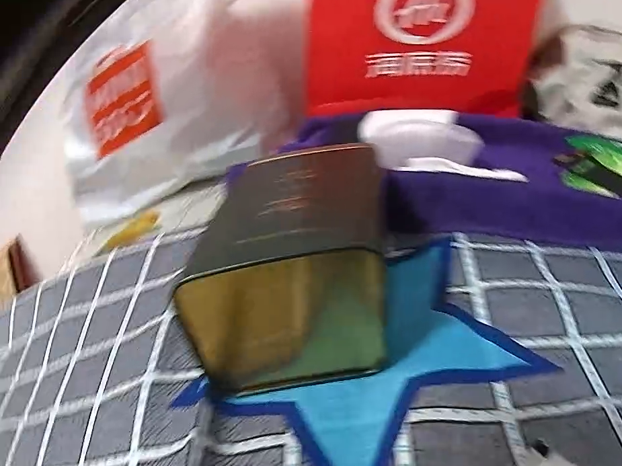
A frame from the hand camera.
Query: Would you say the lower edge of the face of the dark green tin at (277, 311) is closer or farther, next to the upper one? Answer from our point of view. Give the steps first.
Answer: Normal (right, down, forward): [-0.08, 0.48, -0.87]
Result: farther
